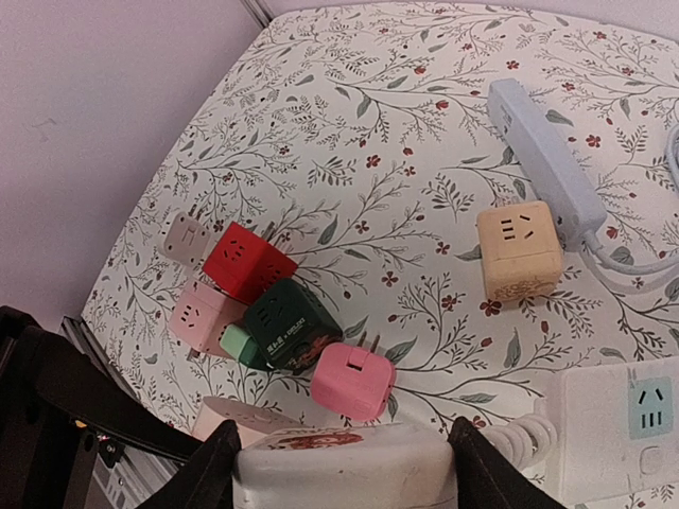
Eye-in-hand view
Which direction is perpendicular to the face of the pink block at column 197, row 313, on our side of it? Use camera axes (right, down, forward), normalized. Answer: [-0.37, -0.37, -0.85]
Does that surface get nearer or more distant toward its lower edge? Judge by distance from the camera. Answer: Nearer.
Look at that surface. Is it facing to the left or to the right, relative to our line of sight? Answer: To the left.
